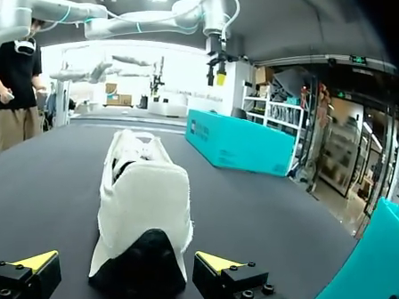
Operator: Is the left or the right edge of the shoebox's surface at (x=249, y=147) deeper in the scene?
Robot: The right edge
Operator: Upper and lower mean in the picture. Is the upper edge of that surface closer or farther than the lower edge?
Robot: Closer
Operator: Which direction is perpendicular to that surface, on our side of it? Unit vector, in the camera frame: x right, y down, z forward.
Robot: [0.28, 0.28, -0.92]
